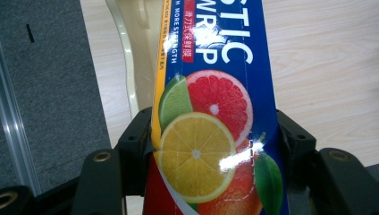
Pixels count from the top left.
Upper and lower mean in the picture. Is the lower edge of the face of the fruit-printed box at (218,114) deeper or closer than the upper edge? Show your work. Normal (right, down, forward): x=0.03, y=-0.30, z=-0.95
Result: Closer.
